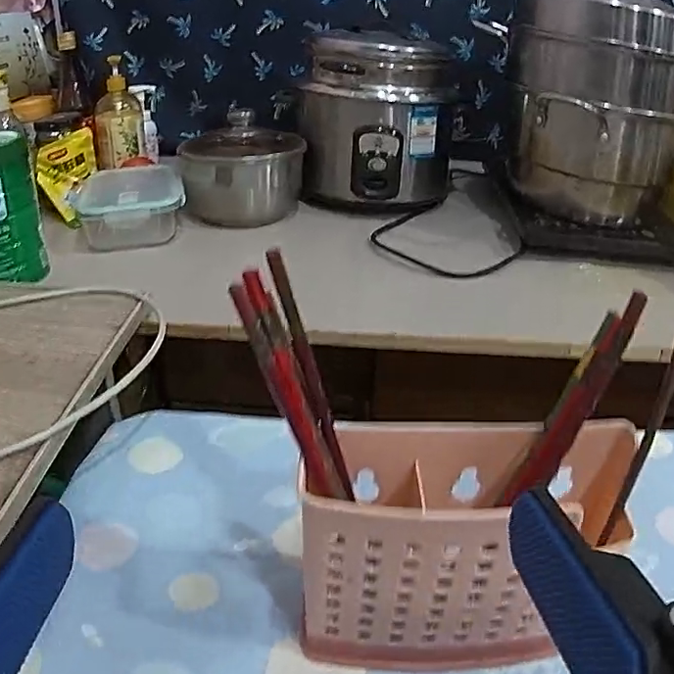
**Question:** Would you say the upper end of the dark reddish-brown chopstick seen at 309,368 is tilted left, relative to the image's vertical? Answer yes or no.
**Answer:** Yes

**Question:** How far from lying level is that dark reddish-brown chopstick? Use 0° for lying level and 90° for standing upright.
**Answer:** 72°

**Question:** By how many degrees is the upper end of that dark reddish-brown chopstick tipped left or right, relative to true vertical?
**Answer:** Left by 16°

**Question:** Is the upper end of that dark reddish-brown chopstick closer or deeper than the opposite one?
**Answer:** Closer

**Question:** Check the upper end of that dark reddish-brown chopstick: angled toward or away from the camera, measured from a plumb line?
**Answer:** Away from the camera

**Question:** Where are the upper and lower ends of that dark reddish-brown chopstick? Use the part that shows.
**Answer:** 271,249 and 346,487

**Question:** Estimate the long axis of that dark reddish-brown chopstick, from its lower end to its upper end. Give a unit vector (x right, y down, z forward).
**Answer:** x=-0.26, y=-0.89, z=-0.37

